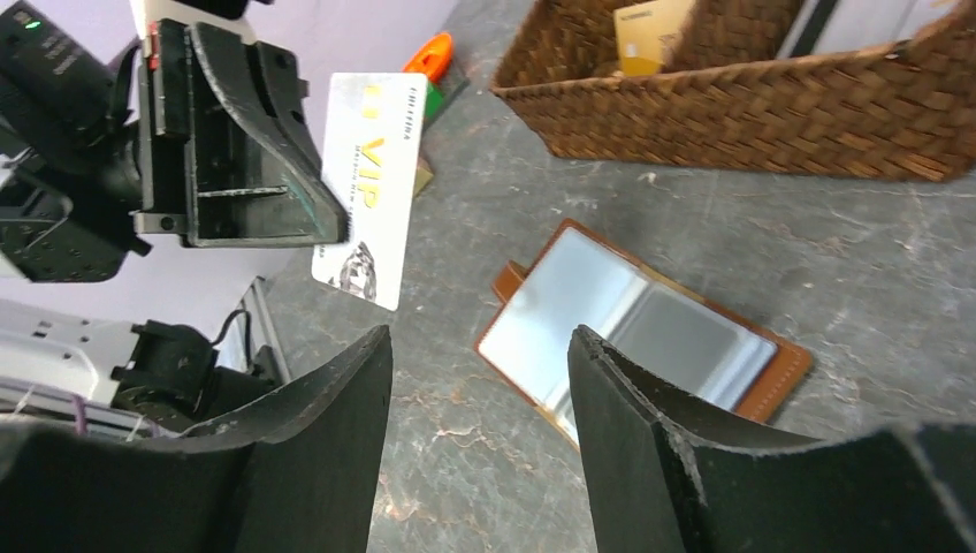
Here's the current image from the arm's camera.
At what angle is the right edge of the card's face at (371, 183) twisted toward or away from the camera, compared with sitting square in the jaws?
36 degrees toward the camera

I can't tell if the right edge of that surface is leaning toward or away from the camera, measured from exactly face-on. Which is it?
toward the camera

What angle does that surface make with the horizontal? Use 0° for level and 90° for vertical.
32 degrees

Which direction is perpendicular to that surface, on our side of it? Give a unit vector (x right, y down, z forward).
(-0.58, 0.07, -0.81)

